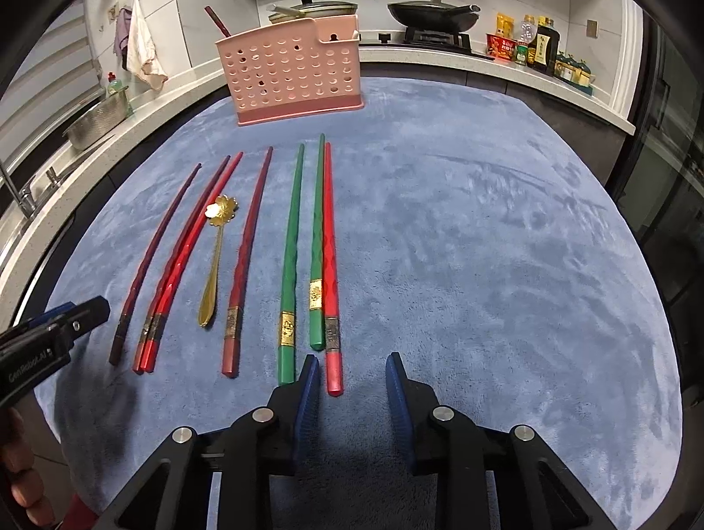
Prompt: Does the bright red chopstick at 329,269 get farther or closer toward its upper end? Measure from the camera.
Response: farther

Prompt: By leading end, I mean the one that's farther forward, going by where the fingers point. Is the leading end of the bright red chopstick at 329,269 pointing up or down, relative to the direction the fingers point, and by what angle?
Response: up by 42°

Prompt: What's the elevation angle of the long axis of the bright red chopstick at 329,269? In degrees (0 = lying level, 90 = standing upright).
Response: 1°

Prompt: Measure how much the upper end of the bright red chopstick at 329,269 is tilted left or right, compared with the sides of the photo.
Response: left by 2°

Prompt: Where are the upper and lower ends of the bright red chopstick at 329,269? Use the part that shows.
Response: 327,142 and 335,396

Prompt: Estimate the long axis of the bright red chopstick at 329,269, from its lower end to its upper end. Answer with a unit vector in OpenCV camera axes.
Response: [-0.07, -0.77, 0.64]

